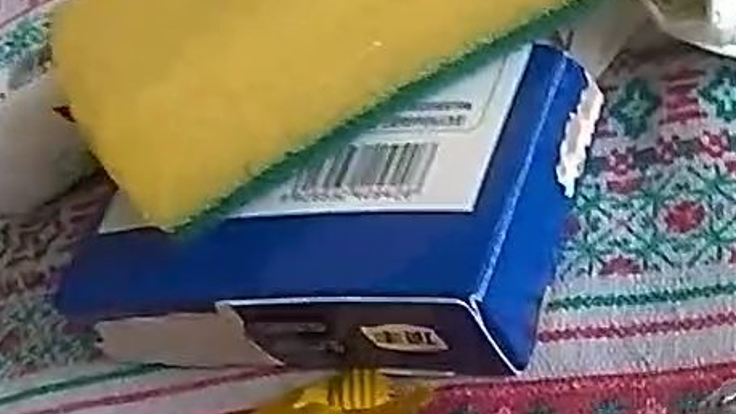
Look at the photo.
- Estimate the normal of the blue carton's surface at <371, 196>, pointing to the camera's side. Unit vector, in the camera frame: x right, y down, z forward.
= [-0.40, -0.59, -0.70]
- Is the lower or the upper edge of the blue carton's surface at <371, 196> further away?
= Upper
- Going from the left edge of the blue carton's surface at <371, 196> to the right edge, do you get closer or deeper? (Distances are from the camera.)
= Closer
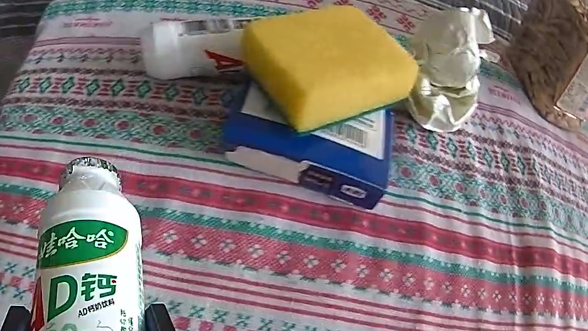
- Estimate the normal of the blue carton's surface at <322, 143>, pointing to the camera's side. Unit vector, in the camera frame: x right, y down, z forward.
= [0.20, -0.49, -0.85]
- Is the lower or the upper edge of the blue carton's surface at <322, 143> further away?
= Upper
